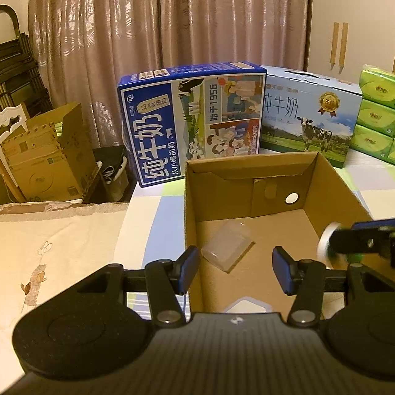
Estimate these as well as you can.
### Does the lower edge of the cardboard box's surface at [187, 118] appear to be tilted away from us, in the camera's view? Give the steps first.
Normal (right, down, forward): [0.25, 0.64, -0.73]
Result: yes

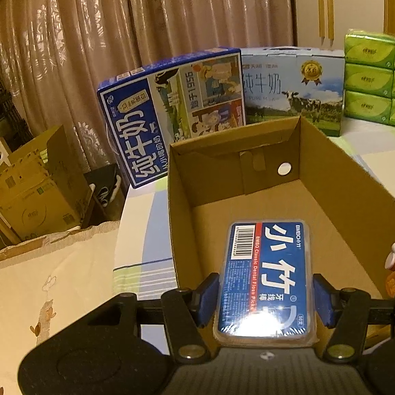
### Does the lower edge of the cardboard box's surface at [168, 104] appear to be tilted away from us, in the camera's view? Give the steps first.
Normal (right, down, forward): [0.33, 0.55, -0.77]
Result: yes

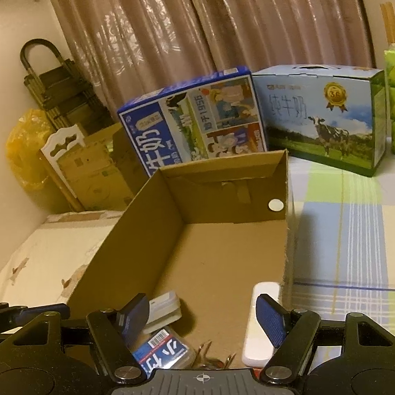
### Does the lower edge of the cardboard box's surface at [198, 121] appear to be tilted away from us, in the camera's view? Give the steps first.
Normal (right, down, forward): [-0.08, 0.59, -0.81]
Result: yes

